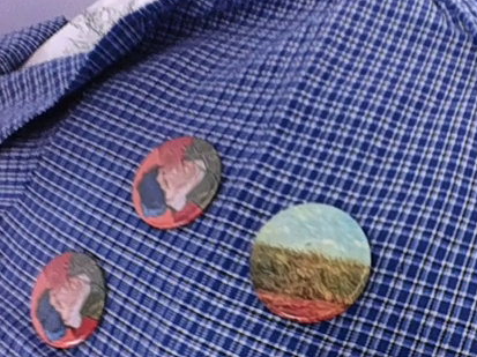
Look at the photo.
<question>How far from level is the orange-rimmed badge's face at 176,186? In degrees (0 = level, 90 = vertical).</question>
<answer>3°</answer>
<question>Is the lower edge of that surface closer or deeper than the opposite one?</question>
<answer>Closer</answer>
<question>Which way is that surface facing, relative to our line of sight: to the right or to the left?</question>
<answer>Left</answer>
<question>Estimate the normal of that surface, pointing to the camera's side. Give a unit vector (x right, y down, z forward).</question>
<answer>x=-0.30, y=-0.47, z=-0.83</answer>
